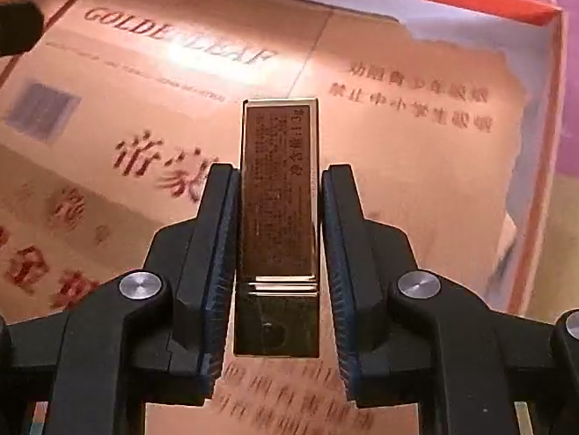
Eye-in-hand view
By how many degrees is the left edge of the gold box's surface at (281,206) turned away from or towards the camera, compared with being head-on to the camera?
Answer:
Away by 12°
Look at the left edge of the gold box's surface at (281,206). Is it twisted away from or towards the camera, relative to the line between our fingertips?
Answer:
Away
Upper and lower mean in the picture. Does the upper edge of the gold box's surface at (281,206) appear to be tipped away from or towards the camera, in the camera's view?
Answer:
Away
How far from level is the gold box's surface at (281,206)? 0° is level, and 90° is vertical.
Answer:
6°
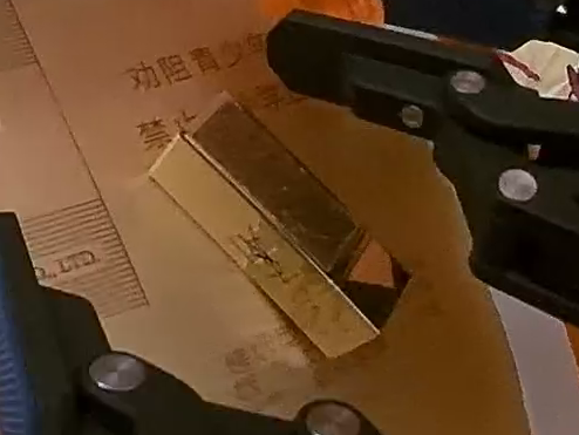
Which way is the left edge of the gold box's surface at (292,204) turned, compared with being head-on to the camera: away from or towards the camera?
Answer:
Towards
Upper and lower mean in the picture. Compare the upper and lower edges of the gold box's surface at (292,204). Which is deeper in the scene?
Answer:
Upper
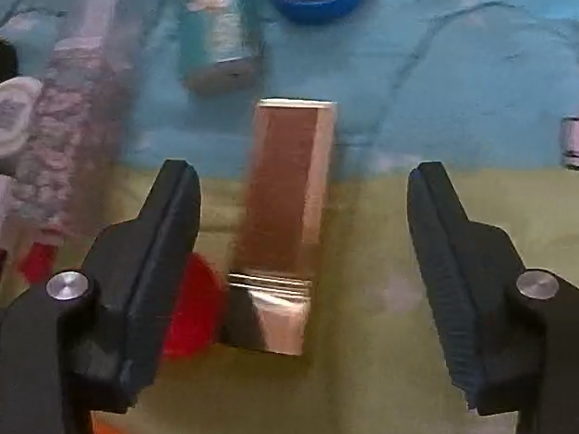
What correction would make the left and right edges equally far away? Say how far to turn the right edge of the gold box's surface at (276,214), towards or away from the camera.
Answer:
Turn it away from the camera by 9°
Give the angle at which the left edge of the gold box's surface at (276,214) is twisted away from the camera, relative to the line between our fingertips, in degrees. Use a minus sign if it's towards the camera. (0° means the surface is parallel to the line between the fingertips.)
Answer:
6
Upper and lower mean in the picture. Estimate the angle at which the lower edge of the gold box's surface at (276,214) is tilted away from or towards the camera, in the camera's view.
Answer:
Towards by 16°
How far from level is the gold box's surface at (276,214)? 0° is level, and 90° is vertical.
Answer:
2°
